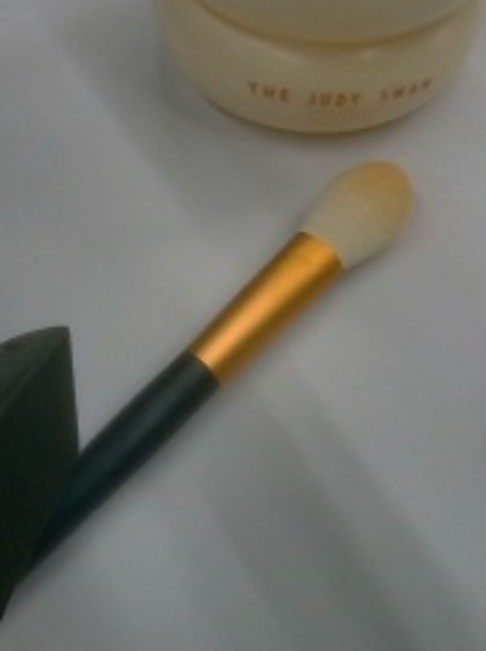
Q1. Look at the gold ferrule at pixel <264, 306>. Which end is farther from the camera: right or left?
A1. Right

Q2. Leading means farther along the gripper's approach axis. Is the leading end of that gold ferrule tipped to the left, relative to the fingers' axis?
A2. No

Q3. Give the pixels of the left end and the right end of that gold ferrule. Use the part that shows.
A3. <203, 365> and <326, 245>

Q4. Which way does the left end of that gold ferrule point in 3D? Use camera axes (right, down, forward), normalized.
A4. x=-0.67, y=0.66, z=-0.34

